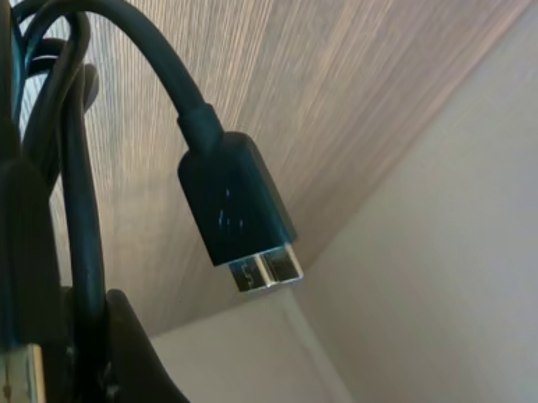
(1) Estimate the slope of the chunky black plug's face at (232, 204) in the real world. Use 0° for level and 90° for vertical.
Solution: 69°.
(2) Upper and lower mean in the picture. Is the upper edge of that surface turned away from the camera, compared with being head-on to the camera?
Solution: No.
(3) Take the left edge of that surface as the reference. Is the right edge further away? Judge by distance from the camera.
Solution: No.
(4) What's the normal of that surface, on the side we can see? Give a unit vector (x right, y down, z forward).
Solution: x=-0.24, y=0.18, z=-0.95
